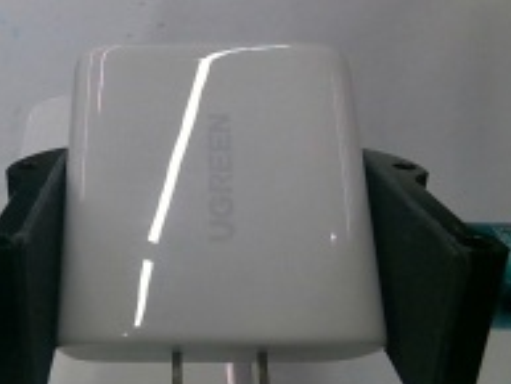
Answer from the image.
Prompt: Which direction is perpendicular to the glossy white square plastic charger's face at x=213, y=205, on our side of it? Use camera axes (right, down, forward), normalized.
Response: [0.05, -0.32, -0.95]

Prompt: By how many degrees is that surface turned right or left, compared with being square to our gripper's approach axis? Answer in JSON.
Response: {"direction": "left", "degrees": 8}

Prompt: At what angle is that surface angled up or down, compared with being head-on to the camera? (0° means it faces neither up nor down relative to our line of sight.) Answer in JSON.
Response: {"direction": "up", "degrees": 18}

